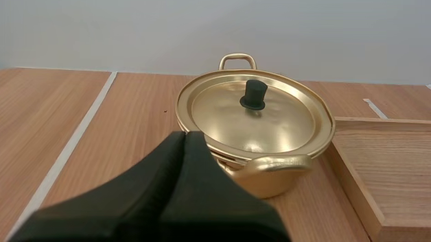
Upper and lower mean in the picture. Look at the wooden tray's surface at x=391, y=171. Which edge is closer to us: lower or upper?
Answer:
lower
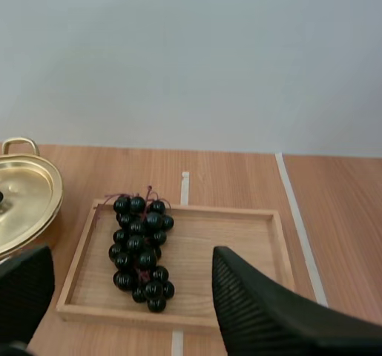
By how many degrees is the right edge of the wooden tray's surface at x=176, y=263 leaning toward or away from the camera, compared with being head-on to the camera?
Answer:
1 degree away
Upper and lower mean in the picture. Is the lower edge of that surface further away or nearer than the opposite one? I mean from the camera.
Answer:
nearer
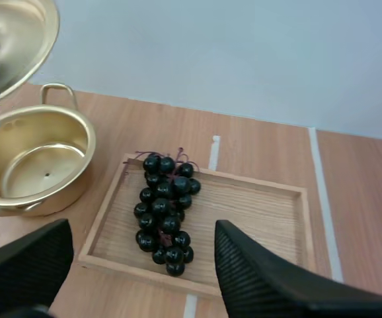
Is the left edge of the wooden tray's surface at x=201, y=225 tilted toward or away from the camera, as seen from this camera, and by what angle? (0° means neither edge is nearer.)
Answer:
7 degrees toward
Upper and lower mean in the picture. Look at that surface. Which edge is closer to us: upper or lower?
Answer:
lower
